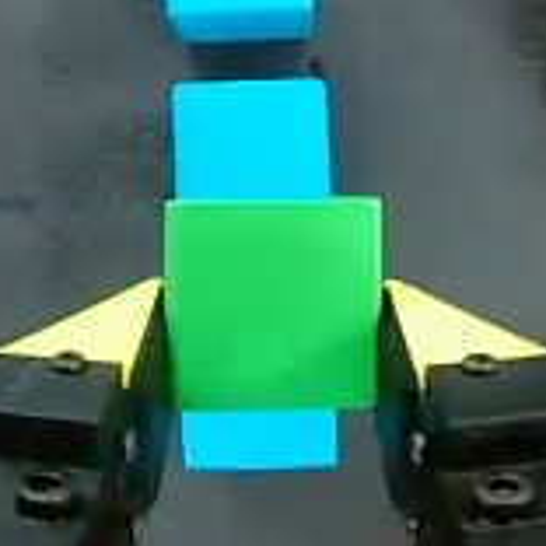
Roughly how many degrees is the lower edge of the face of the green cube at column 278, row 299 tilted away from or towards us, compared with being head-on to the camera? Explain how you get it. Normal (right, down, forward): (0.01, -0.08, -1.00)
Result: 3 degrees towards
